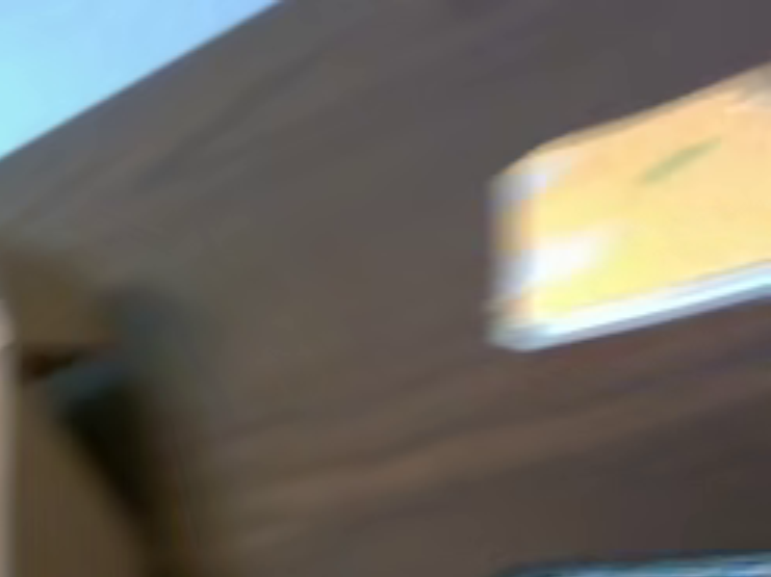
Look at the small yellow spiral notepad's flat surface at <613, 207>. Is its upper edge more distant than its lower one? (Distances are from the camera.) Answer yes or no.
Yes.

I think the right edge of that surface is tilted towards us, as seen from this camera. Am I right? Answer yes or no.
Yes.

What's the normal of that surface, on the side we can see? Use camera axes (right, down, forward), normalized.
(-0.33, -0.68, -0.66)

